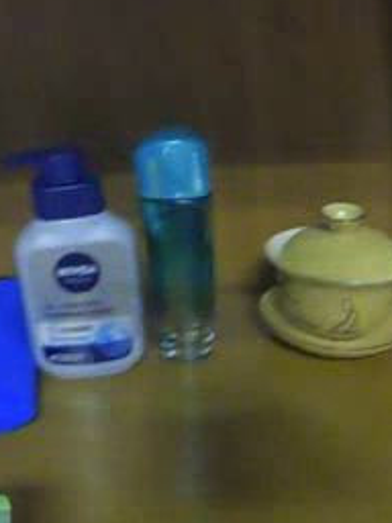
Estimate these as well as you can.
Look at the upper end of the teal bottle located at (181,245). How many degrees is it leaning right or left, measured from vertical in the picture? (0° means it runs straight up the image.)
5 degrees left.
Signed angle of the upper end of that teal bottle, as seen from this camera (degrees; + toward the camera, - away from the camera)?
26
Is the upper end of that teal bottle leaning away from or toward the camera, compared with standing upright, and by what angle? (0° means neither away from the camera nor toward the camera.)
1 degree toward.
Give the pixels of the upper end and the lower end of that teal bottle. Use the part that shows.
(166,130) and (188,362)
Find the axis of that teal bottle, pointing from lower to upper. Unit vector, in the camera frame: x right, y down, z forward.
(-0.04, -0.89, -0.45)
